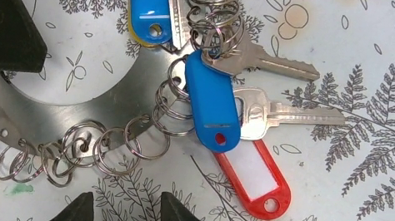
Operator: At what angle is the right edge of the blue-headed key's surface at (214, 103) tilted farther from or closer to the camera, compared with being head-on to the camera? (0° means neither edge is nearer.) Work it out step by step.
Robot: Normal (right, down, forward): [0.23, -0.32, -0.92]
Result: 17° farther from the camera.
